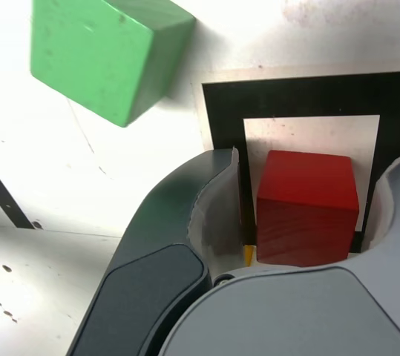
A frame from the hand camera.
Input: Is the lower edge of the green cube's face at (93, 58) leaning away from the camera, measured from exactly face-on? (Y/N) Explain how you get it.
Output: Normal (right, down, forward): (-0.29, 0.55, -0.78)
Result: Y
